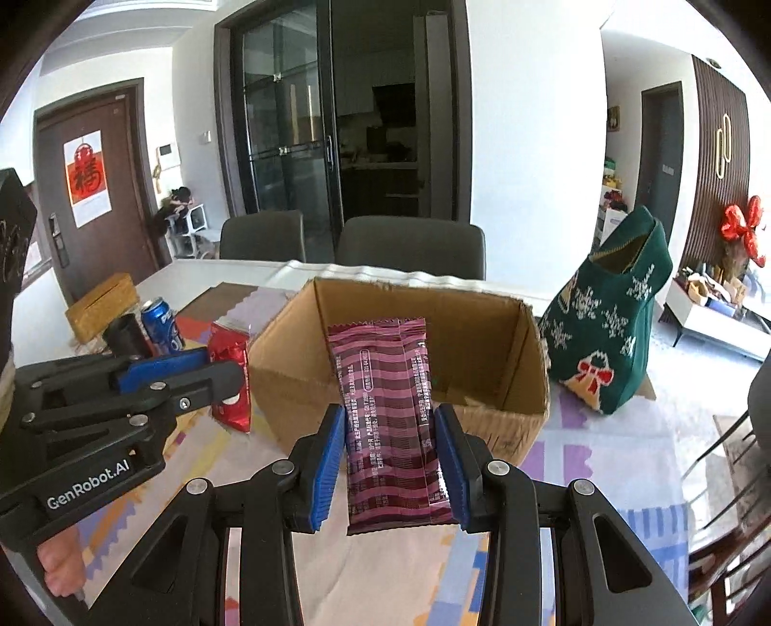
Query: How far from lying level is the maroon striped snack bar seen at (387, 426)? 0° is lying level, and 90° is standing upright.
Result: 25°
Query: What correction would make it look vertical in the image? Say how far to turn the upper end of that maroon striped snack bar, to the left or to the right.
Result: Turn it right by 7°
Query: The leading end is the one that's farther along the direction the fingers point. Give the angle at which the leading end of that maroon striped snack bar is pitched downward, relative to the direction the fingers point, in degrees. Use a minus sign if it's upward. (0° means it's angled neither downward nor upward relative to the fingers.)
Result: -46
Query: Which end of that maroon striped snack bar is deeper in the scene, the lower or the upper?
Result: Upper
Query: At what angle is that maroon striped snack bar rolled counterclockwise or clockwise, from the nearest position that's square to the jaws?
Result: CCW by 10°
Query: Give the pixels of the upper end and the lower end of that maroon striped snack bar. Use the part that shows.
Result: (374, 321) and (401, 531)
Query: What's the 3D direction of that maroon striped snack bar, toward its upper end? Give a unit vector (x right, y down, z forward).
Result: (-0.12, -0.83, 0.54)
